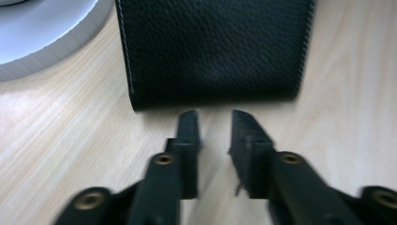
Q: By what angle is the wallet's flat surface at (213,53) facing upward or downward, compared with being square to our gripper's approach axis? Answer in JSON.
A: {"direction": "none", "degrees": 0}
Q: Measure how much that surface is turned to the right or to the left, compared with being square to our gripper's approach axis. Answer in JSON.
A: {"direction": "right", "degrees": 4}
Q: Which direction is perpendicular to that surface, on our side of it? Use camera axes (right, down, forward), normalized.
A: (0.07, 0.31, -0.95)
